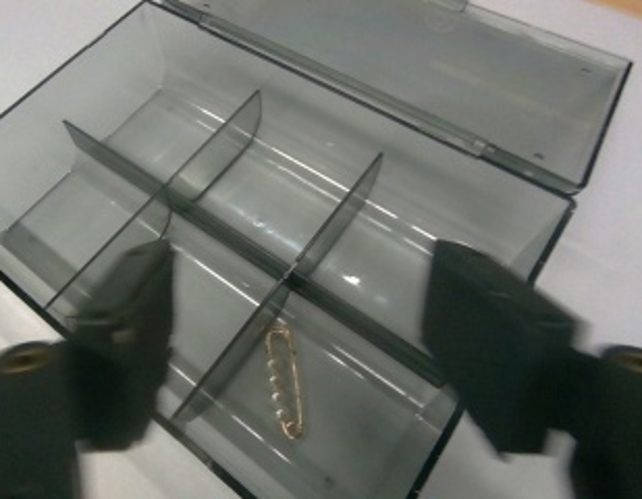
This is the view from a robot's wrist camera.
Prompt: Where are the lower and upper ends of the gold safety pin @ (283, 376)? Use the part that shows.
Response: (292, 438) and (275, 319)

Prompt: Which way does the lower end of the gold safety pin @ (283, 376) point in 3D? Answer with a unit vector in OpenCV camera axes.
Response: x=0.18, y=0.90, z=-0.39

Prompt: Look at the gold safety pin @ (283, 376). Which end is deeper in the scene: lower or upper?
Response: The upper end.

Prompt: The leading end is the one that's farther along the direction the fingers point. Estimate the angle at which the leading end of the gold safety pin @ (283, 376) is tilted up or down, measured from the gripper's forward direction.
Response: 47 degrees up.

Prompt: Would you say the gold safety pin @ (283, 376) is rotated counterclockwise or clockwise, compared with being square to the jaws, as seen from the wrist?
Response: Counterclockwise.

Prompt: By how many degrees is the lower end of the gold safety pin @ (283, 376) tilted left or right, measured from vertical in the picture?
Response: 8 degrees right.

